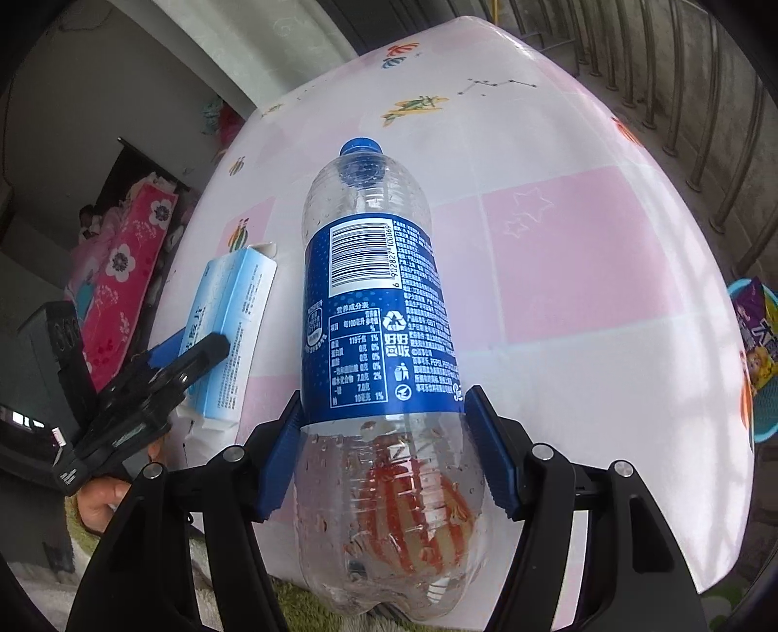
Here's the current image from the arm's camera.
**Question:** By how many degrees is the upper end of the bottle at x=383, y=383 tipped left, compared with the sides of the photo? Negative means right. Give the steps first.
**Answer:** Ends: upper x=364, y=137; lower x=406, y=622
Result: 5

